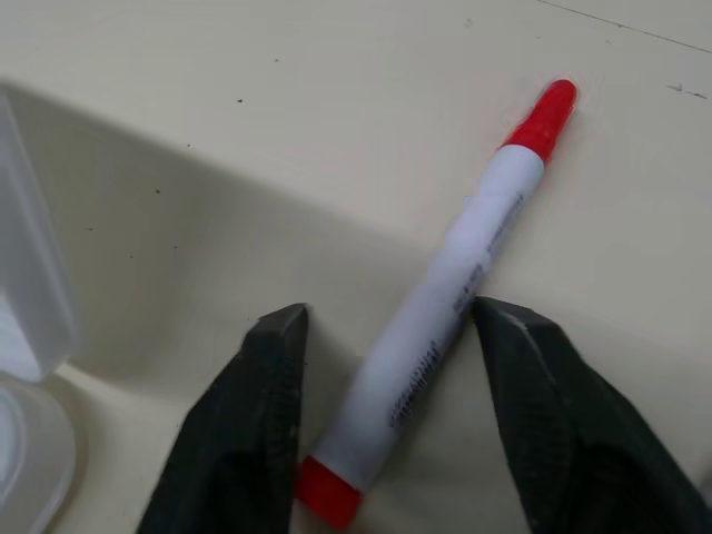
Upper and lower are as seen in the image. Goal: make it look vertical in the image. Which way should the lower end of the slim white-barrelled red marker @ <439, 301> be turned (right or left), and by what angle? turn it right by 30 degrees
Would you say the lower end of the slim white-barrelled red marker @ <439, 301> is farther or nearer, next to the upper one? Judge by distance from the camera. nearer
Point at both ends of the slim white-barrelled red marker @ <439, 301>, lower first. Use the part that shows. <315, 513> and <567, 80>
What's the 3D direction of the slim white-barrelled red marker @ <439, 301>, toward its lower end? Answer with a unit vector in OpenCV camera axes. [-0.53, 0.79, -0.31]
